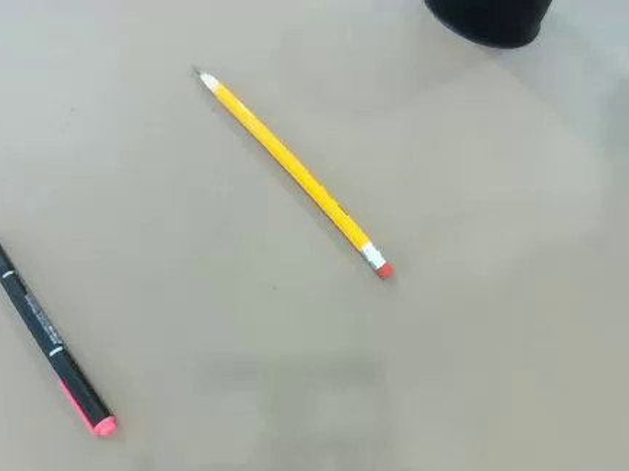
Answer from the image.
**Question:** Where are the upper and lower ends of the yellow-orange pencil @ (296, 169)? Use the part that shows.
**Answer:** (195, 68) and (389, 276)

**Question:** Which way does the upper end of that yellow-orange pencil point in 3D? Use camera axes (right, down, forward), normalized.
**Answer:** (-0.63, -0.74, 0.24)

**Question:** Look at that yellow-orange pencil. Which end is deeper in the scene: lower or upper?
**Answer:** the upper end

